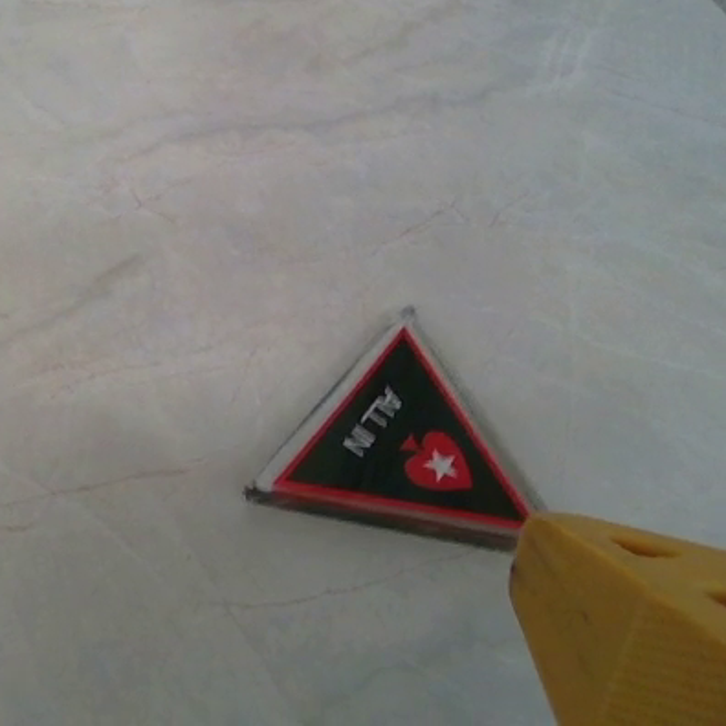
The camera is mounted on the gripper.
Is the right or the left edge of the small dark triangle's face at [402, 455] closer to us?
the left edge
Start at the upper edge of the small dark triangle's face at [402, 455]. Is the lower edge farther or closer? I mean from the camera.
closer
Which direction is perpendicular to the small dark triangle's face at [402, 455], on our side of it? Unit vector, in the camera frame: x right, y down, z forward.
[0.17, -0.52, -0.84]
